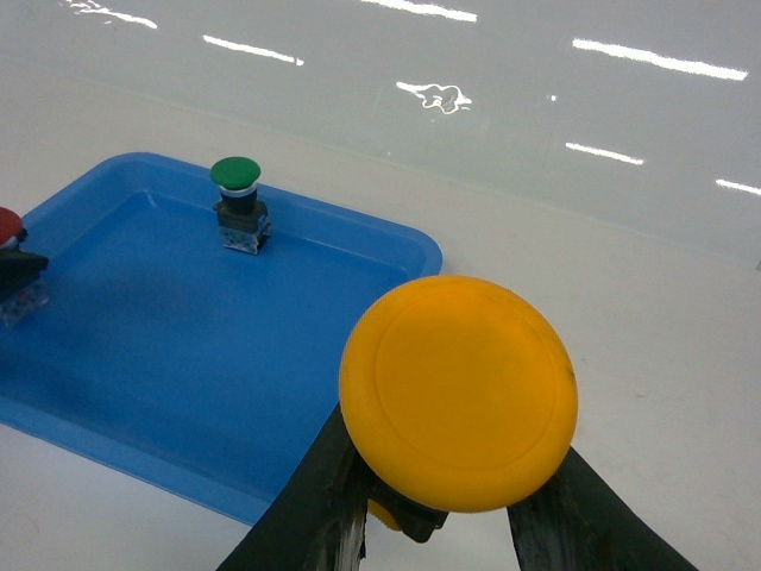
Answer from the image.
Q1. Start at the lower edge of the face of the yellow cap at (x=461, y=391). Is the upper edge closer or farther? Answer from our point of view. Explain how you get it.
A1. Normal (right, down, forward): (0.04, -0.48, -0.87)
Result: farther

